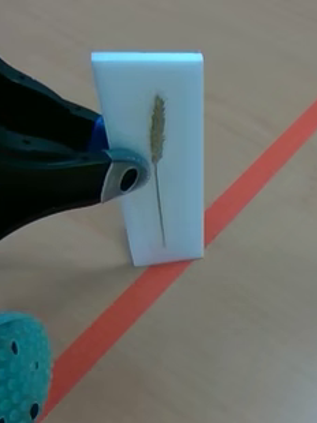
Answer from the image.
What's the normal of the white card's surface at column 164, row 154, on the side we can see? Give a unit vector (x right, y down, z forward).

[0.11, 0.72, -0.69]

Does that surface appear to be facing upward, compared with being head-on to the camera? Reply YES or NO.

NO

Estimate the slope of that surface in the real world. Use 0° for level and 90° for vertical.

89 degrees

